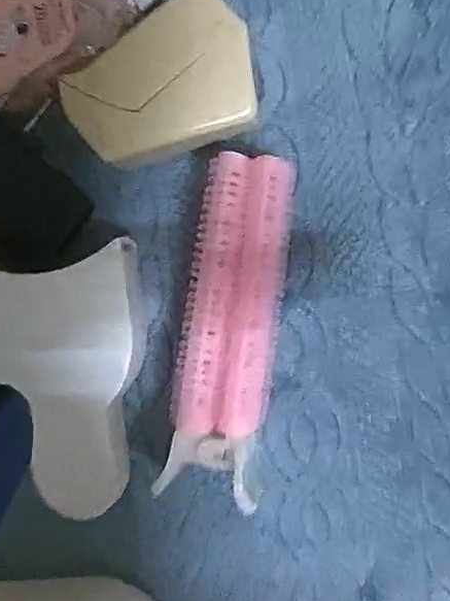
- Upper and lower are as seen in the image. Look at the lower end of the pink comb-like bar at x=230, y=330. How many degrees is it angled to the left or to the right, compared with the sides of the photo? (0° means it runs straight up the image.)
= 9 degrees left.
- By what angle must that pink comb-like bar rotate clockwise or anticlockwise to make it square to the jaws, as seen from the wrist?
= Turn it 9 degrees anticlockwise.
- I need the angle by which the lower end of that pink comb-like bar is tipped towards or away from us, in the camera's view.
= 5 degrees away.
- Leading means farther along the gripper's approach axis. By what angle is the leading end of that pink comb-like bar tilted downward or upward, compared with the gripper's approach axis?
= 70 degrees up.
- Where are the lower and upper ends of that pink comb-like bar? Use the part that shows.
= x=202, y=506 and x=258, y=154
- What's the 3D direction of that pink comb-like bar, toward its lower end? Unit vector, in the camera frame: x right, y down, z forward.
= [-0.16, 0.99, 0.03]
